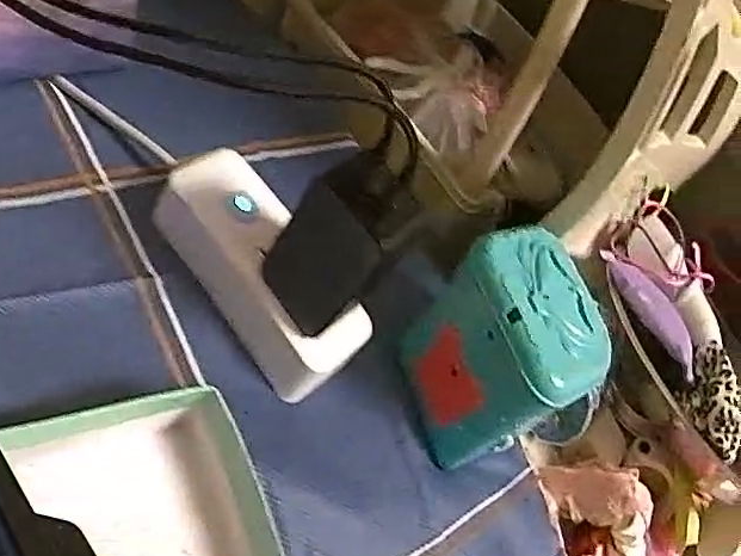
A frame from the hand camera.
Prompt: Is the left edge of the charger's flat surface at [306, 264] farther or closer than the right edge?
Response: Farther.

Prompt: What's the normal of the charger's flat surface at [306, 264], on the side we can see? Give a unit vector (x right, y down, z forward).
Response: x=-0.54, y=0.41, z=-0.74

